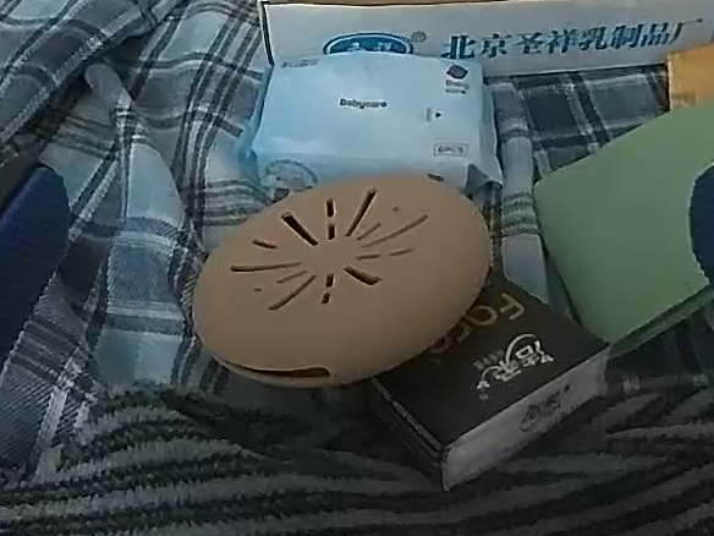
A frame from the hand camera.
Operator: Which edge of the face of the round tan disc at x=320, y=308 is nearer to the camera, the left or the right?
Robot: Right.
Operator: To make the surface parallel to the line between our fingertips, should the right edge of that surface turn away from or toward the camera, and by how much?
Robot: Turn it away from the camera by 17 degrees.
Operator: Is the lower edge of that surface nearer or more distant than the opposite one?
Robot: Nearer.
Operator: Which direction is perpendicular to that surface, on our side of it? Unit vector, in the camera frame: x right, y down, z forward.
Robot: (-0.30, -0.77, -0.57)
